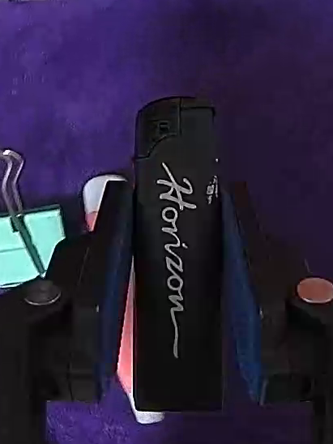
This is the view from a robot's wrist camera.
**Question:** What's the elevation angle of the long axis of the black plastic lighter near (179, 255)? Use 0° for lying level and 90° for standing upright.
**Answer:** 7 degrees

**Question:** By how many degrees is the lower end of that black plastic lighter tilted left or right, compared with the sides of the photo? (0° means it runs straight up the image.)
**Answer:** 2 degrees right

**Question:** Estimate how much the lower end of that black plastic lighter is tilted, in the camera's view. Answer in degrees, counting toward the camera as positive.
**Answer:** 7

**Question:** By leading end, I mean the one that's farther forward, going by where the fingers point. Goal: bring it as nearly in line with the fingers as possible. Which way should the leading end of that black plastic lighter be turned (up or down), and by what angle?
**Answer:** turn it 47 degrees down

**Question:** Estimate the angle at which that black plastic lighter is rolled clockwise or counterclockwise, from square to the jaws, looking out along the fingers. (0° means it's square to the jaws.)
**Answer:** 2 degrees counterclockwise

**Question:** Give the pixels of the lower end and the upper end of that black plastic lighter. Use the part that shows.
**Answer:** (184, 411) and (173, 97)

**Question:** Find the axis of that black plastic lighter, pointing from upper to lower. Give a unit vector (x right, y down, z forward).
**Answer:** (0.03, 0.98, -0.18)

